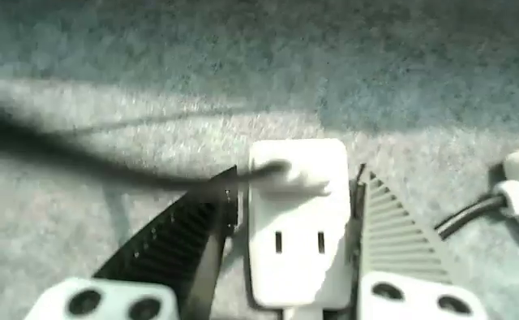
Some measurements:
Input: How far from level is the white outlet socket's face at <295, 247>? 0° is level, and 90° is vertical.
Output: 8 degrees
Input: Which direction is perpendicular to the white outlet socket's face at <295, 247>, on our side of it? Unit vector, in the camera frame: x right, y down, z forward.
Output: (-0.02, -0.12, -0.99)
